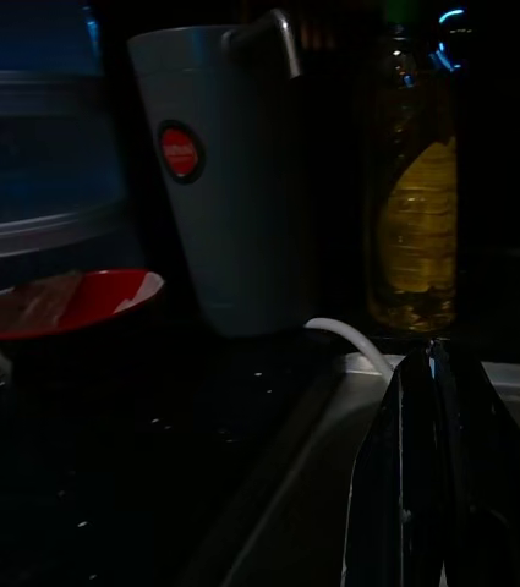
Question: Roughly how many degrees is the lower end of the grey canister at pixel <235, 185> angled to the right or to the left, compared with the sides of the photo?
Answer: 13 degrees right

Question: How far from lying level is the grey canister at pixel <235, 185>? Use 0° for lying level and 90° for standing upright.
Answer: 83 degrees

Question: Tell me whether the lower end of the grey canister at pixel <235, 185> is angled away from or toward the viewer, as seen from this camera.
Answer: Away

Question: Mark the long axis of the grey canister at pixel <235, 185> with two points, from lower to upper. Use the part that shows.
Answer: <268, 332> and <197, 14>

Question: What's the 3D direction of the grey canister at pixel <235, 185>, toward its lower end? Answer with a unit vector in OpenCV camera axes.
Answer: (0.20, 0.91, 0.35)

